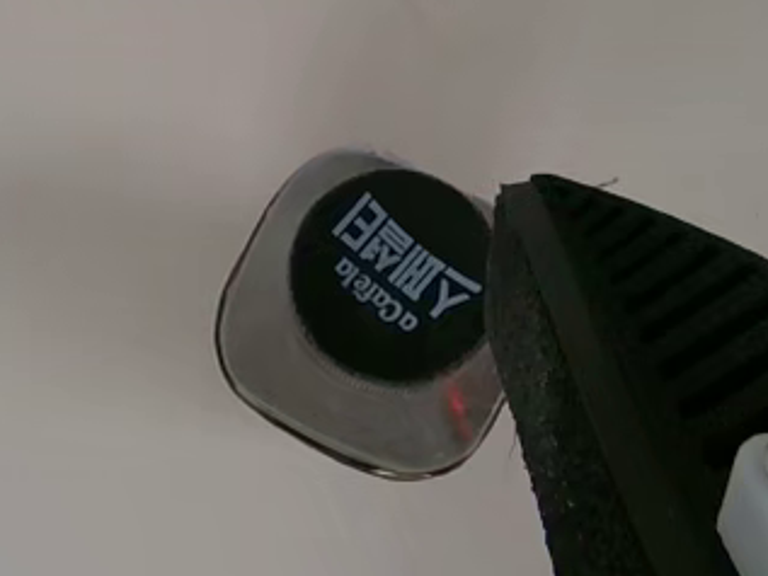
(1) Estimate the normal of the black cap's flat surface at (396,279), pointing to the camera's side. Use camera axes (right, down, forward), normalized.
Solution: [0.11, -0.09, -0.99]
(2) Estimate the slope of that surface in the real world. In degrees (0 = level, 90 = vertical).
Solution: 2°
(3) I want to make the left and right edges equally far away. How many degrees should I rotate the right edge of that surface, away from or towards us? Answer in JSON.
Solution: {"turn": "towards", "degrees": 7}
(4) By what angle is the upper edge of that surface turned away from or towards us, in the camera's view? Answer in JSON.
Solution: {"direction": "away", "degrees": 6}
